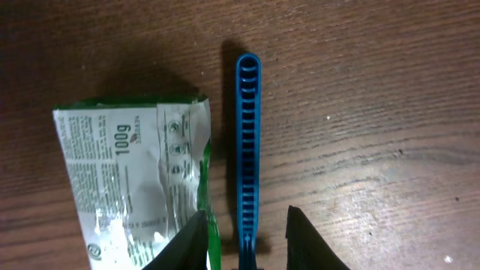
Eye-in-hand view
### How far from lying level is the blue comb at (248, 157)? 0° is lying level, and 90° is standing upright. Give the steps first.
Ends: upper (249, 53); lower (246, 269)
Axis, lower to upper (right, down, forward): (0.00, -0.97, -0.26)
Up: (0.04, 0.24, -0.97)
Result: 1 degree

